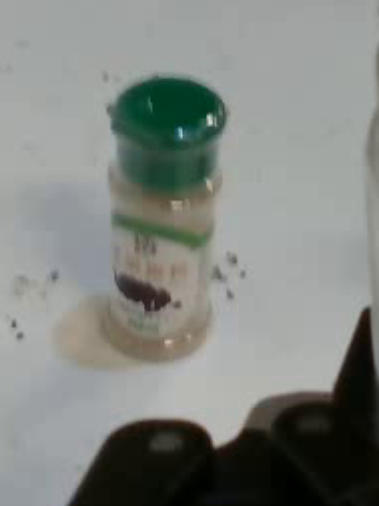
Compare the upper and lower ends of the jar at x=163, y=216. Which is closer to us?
The upper end

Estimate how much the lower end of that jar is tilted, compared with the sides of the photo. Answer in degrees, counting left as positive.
0

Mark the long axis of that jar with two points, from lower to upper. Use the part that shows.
x=162, y=358 and x=163, y=76

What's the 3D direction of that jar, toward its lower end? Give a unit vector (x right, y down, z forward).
[-0.01, 0.77, 0.64]

